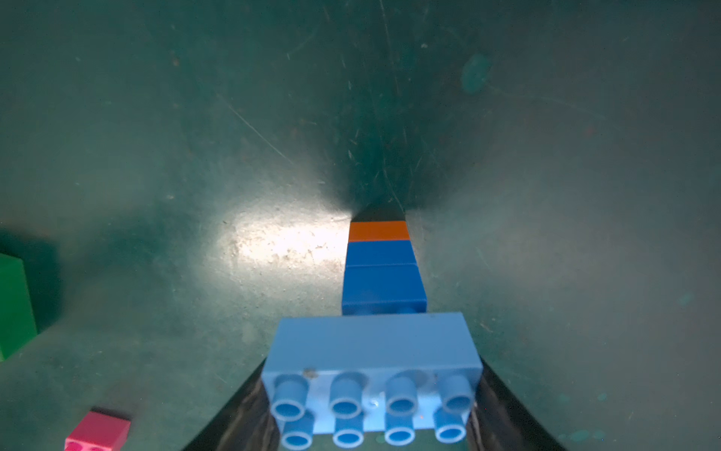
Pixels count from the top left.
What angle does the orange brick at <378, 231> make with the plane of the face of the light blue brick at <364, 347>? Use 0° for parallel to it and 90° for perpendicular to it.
2°

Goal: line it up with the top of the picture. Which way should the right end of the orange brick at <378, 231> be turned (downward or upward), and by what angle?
Turn it 2° down

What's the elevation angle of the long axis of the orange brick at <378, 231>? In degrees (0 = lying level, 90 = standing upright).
1°

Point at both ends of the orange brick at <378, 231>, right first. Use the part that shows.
<409, 230> and <348, 232>

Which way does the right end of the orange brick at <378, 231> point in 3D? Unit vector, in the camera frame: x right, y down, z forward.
(1.00, -0.03, 0.01)

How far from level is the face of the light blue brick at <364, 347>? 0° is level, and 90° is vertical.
83°

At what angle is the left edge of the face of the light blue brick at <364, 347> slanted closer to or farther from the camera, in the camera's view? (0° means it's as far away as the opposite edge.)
1° closer

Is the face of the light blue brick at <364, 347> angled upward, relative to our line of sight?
Yes

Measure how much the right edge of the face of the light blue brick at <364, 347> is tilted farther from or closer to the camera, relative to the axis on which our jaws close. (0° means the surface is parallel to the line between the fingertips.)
0°

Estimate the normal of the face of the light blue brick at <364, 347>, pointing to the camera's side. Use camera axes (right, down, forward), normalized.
(0.01, -0.85, -0.53)

